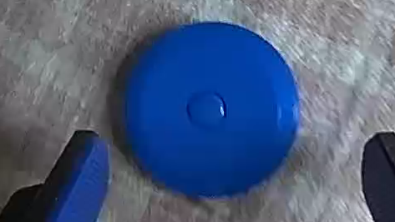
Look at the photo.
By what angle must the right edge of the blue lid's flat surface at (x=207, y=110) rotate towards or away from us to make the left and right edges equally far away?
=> turn it away from us by 13 degrees
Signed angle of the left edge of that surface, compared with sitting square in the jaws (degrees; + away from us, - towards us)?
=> 10
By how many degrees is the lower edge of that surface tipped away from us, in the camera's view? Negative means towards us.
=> 1
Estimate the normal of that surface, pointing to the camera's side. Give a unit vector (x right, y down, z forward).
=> [-0.24, 0.02, -0.97]
